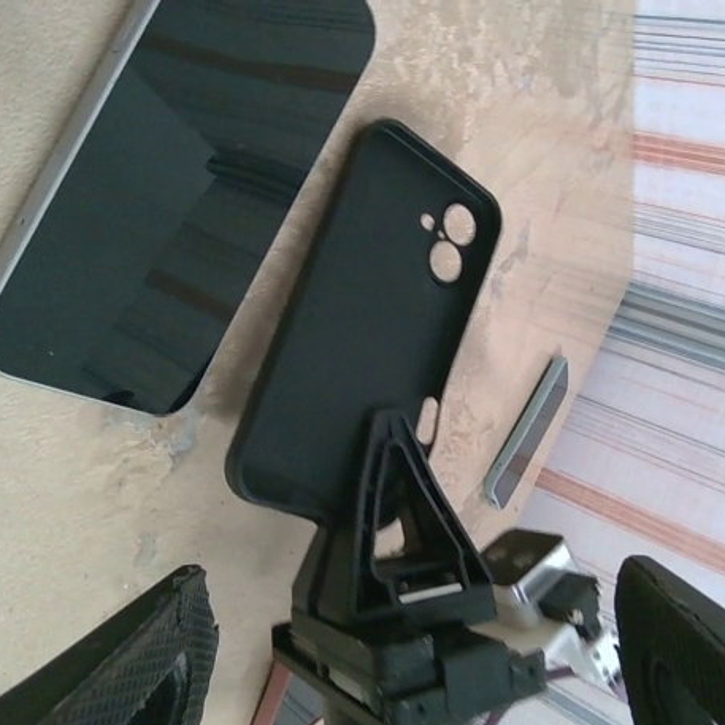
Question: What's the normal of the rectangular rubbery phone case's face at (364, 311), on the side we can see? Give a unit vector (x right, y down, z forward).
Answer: (0.59, 0.10, -0.80)

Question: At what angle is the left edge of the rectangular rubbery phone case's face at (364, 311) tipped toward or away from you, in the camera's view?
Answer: toward by 36 deg

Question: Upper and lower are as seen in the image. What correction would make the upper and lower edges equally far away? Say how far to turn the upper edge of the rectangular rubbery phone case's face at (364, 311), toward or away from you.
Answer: turn it away from me by 2 deg

